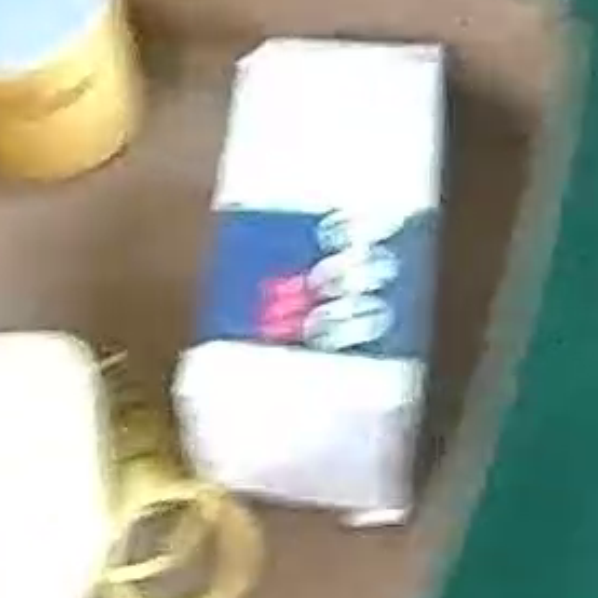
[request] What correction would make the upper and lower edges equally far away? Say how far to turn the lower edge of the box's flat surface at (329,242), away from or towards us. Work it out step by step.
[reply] Normal (right, down, forward): x=-0.09, y=-0.57, z=-0.82
Result: Turn it 37° away from us
